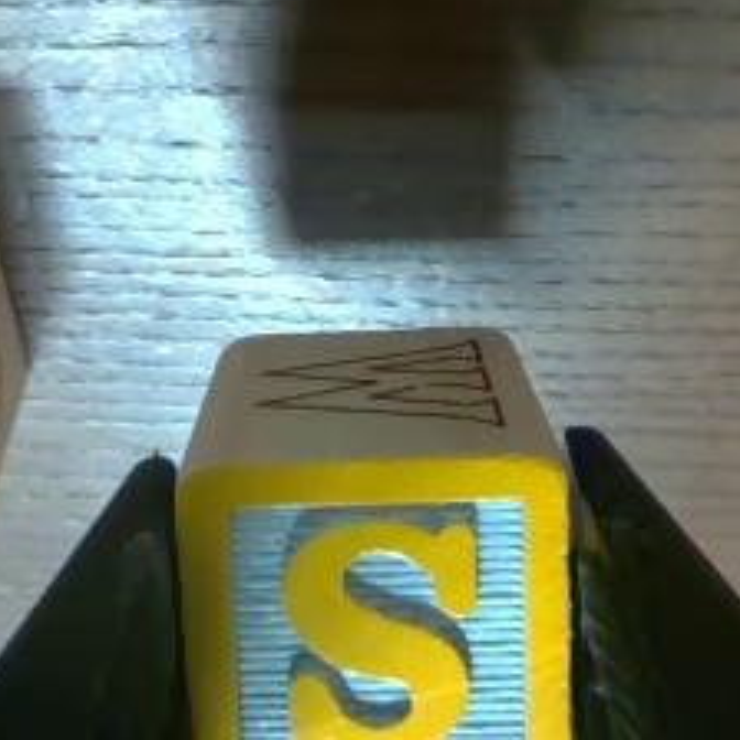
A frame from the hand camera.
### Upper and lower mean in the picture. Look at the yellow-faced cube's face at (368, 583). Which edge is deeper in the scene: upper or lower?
Lower

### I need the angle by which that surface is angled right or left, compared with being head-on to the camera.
Right by 3°

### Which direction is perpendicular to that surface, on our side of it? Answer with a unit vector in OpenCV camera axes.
(0.04, 0.34, -0.94)

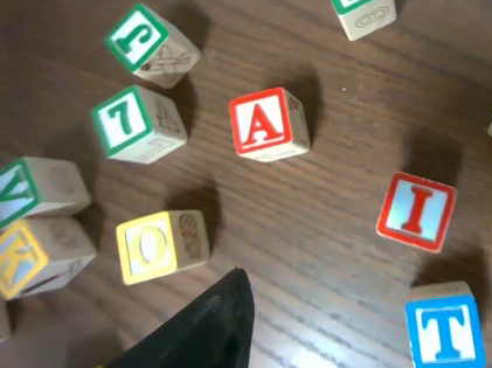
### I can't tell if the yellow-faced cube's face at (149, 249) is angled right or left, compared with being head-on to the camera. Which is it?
Left

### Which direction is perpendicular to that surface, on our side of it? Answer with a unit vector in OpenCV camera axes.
(-0.44, -0.06, -0.90)

